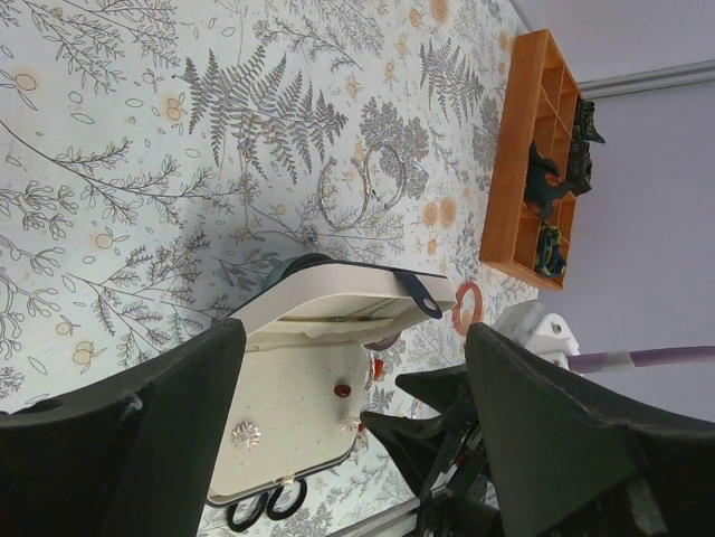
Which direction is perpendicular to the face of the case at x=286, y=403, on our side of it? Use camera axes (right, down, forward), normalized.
[0.75, 0.10, -0.66]
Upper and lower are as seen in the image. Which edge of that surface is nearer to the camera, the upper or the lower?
Upper.
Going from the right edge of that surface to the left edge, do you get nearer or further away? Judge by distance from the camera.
Nearer.
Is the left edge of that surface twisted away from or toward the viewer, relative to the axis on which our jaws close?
Toward.
